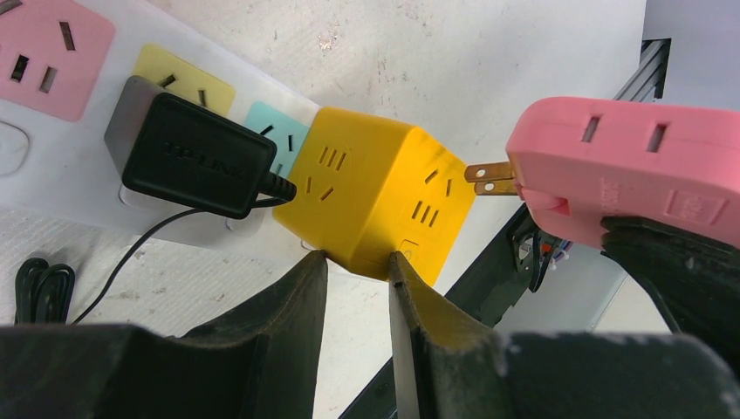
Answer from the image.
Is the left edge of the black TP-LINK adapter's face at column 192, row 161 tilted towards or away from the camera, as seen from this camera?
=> Towards.
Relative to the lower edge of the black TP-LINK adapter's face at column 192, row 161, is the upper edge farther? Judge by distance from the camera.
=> No.
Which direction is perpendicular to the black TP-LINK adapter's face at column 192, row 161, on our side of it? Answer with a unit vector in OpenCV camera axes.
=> (0.61, 0.31, -0.73)
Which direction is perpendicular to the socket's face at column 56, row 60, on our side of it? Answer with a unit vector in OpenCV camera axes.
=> (0.64, 0.31, -0.70)
